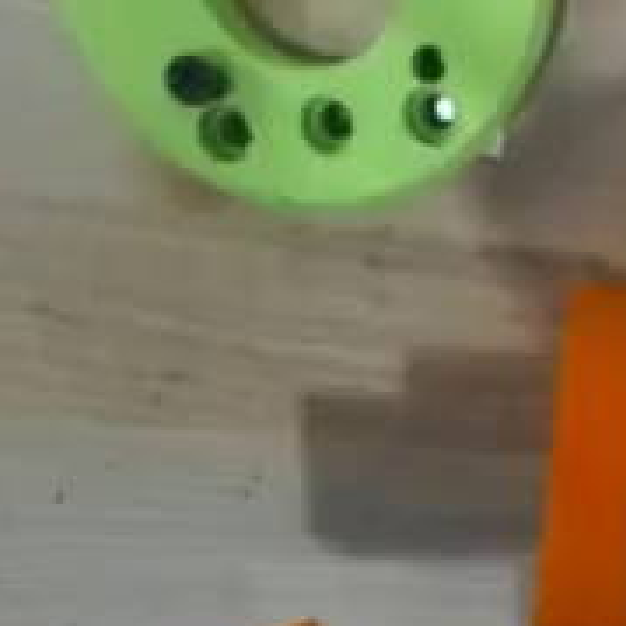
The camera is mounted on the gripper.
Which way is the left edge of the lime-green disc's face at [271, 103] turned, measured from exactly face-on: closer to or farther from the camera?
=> farther from the camera
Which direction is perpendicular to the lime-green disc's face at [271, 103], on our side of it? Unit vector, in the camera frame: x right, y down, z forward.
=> x=-0.23, y=0.22, z=-0.95
